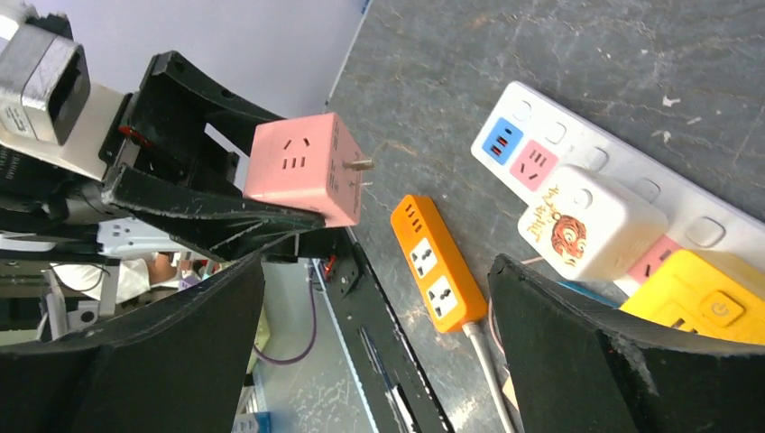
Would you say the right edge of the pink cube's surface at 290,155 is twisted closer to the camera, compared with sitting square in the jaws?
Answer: yes
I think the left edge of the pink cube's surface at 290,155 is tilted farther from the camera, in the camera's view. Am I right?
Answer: yes
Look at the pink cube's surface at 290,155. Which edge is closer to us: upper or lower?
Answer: lower
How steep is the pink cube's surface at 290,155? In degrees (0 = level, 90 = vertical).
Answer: 38°
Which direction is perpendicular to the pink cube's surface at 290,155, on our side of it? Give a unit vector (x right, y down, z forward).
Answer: x=-0.29, y=-0.37, z=-0.88
